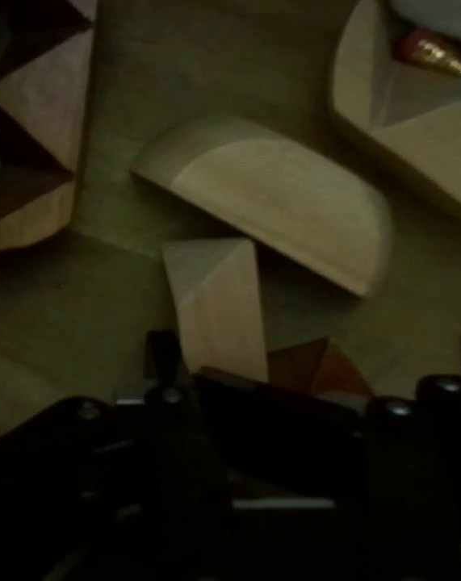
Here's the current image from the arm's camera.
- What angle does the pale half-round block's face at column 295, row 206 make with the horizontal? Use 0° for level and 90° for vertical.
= 11°
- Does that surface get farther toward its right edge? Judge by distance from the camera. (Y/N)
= Y
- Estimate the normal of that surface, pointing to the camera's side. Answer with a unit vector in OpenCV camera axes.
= x=0.24, y=0.06, z=-0.97
